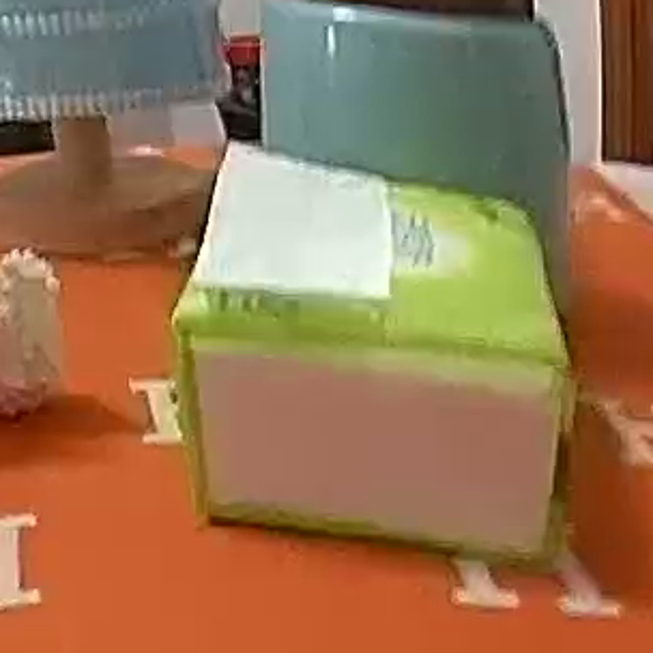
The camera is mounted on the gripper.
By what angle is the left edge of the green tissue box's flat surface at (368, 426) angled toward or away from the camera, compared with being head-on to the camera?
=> away by 4°
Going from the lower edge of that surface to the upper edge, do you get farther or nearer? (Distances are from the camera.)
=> nearer
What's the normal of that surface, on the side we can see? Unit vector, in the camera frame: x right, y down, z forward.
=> x=-0.07, y=0.34, z=-0.94
